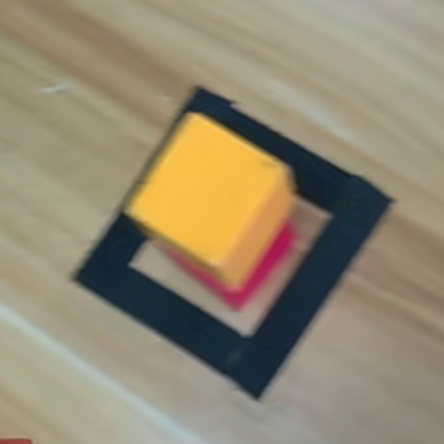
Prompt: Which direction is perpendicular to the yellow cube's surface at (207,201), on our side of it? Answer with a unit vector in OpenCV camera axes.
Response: (-0.18, -0.30, -0.94)

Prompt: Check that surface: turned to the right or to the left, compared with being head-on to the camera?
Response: to the left

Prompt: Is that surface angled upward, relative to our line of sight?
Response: yep

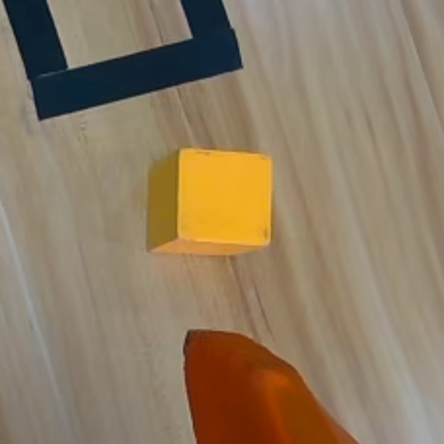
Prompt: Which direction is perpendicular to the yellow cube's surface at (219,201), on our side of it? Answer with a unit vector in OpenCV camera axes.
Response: (0.40, -0.17, -0.90)

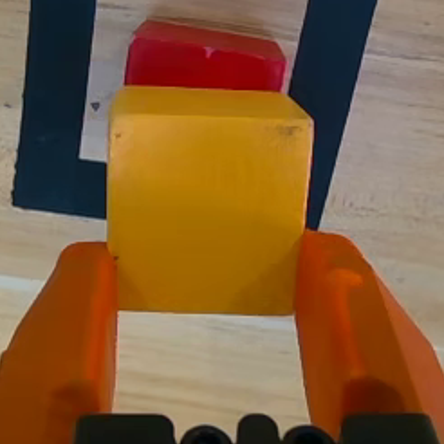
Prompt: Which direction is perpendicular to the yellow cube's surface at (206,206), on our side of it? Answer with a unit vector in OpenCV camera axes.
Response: (0.07, 0.32, -0.94)

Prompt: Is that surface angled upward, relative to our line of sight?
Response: nope

